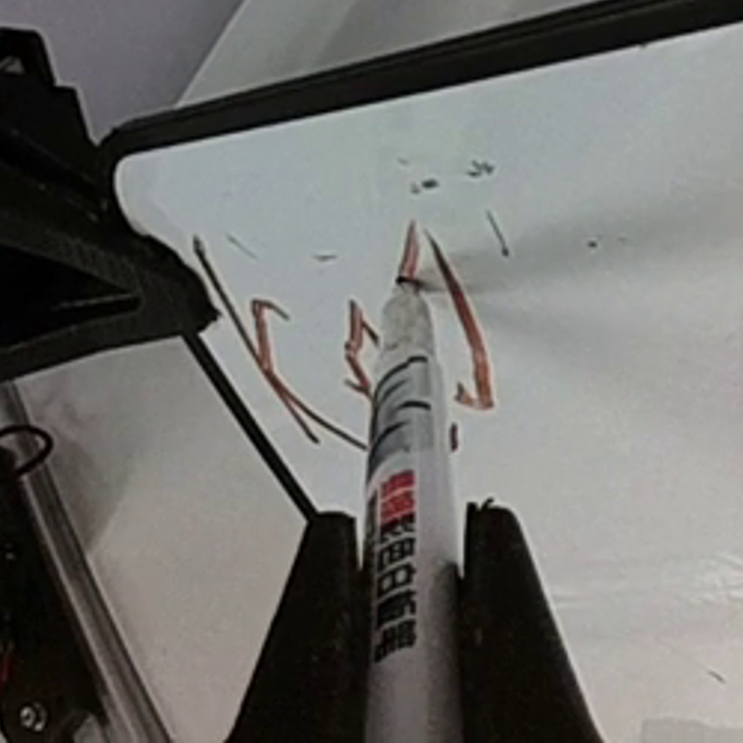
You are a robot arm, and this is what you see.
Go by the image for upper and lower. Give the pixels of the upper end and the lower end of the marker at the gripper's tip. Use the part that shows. <408, 227> and <414, 742>
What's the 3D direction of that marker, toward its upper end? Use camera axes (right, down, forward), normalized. x=0.03, y=-0.47, z=0.88
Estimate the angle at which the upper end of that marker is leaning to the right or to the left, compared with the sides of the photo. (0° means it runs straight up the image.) left by 1°
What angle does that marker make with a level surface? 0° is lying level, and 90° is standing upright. 30°
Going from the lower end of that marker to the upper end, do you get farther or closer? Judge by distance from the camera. farther
